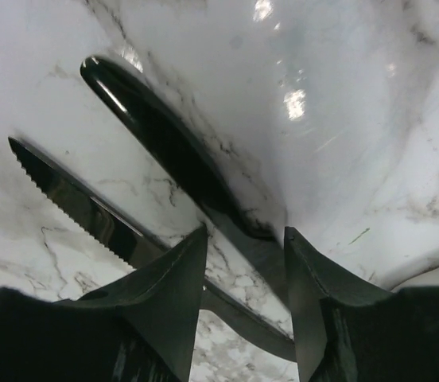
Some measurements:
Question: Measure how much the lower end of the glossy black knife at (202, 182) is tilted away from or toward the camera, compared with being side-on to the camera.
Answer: 33° away

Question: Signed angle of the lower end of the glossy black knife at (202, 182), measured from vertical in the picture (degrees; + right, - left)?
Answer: 40

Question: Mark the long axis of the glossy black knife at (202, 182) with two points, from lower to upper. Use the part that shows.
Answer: (298, 296) and (95, 52)

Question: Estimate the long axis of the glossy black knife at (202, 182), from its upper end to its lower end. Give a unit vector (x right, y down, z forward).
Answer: x=0.55, y=0.68, z=0.49

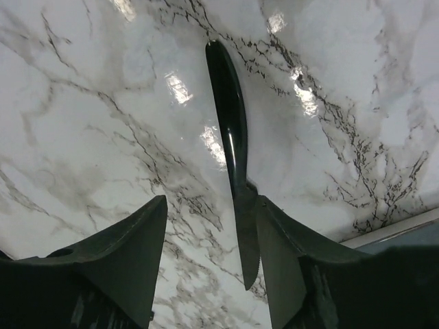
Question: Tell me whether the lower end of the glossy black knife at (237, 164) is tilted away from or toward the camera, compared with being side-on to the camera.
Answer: Away

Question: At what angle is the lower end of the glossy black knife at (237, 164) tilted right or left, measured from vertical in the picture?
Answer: 8° right

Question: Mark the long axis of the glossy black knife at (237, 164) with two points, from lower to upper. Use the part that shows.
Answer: (254, 288) and (220, 39)

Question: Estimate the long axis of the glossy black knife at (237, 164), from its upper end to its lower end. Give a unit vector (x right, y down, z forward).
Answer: x=0.15, y=0.85, z=0.50

